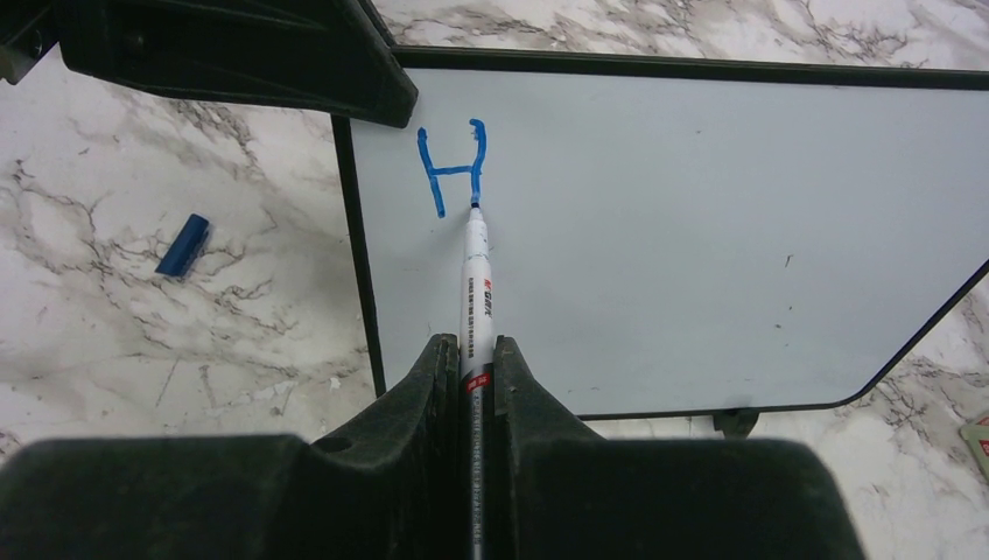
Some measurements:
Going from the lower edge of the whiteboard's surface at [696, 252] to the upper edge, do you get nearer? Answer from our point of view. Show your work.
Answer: Normal (right, down, forward): (0.09, 0.69, -0.72)
Result: yes
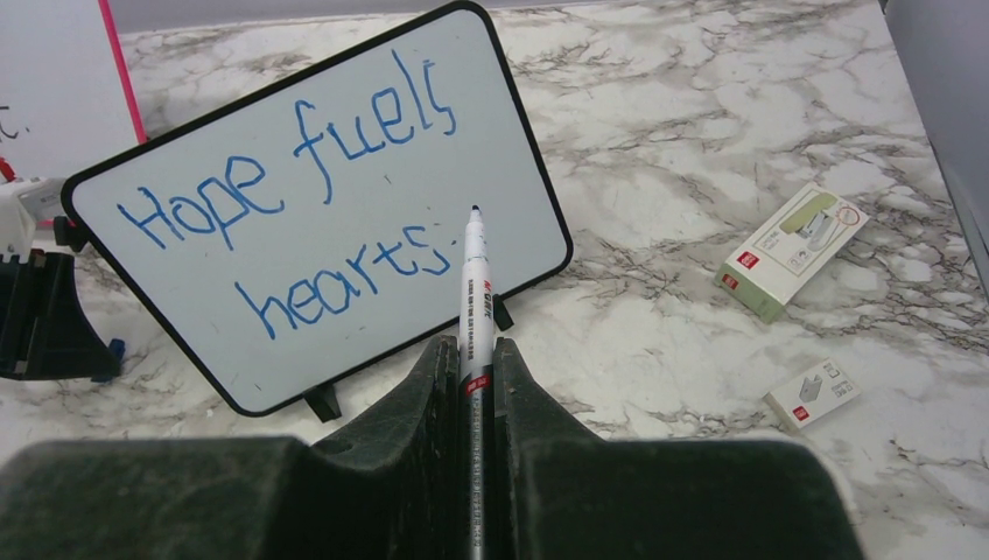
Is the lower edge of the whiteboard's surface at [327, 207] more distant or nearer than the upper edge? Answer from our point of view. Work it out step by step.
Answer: Normal (right, down, forward): (0.21, 0.37, -0.90)
Result: more distant
